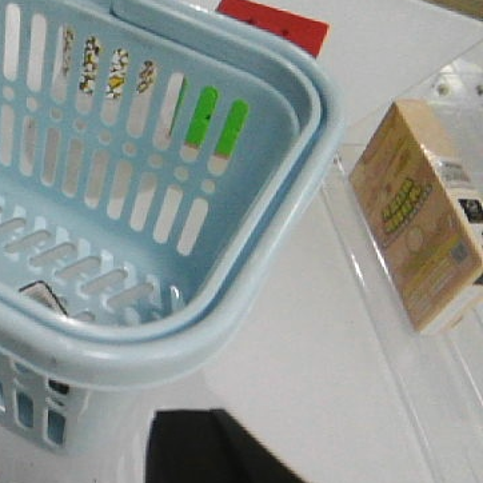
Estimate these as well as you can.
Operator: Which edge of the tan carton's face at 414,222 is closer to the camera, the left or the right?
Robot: Right
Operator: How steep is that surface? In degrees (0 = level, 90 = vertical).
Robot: 89°
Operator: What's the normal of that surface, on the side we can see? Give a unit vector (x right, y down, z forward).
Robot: [-0.93, -0.02, -0.37]
